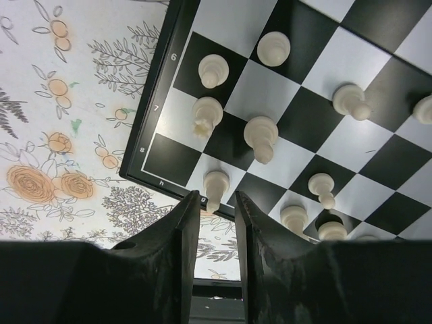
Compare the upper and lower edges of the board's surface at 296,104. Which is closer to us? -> The upper edge
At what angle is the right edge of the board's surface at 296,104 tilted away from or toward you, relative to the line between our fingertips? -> 5° toward me
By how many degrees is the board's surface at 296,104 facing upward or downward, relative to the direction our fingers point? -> 17° upward
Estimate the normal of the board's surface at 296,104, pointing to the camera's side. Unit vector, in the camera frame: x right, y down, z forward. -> x=-0.10, y=0.53, z=-0.84
